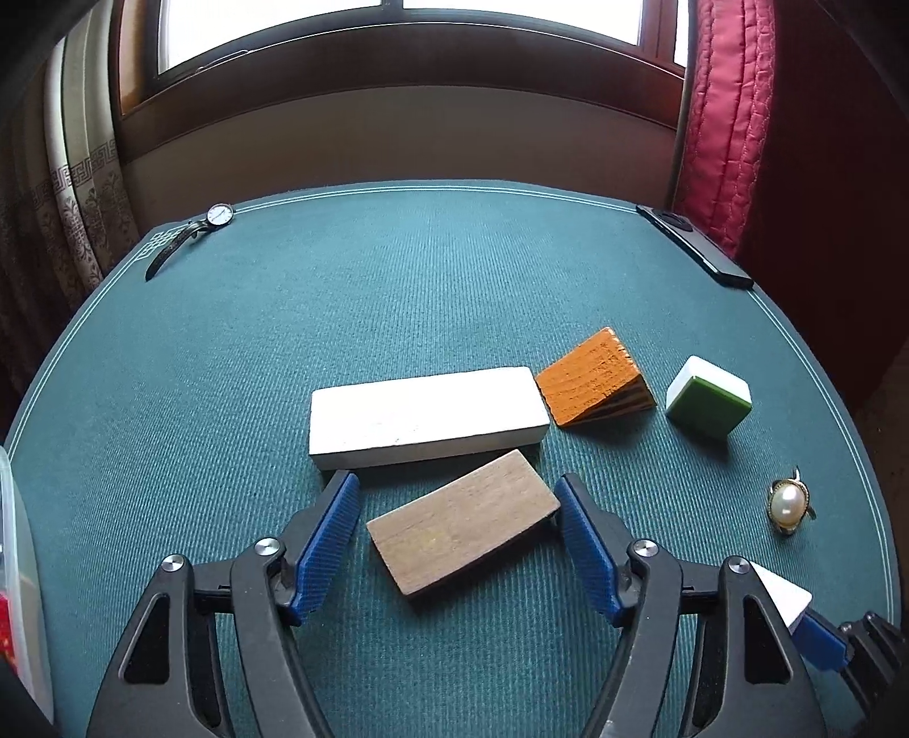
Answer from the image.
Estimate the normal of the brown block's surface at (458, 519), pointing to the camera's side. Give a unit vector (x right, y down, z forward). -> x=0.04, y=-0.65, z=-0.76
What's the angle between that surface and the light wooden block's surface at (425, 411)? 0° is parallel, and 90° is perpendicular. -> 1°
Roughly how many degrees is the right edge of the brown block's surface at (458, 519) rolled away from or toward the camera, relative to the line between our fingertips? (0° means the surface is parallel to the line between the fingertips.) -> away by 1°
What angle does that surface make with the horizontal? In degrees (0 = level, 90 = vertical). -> 2°
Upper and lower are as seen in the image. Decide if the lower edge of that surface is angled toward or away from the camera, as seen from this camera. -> toward
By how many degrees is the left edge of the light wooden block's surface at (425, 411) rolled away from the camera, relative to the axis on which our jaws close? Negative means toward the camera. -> -2
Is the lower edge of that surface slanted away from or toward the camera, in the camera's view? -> toward
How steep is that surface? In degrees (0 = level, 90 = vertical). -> 2°
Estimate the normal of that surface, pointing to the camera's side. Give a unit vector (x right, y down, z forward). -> x=0.05, y=-0.65, z=-0.76
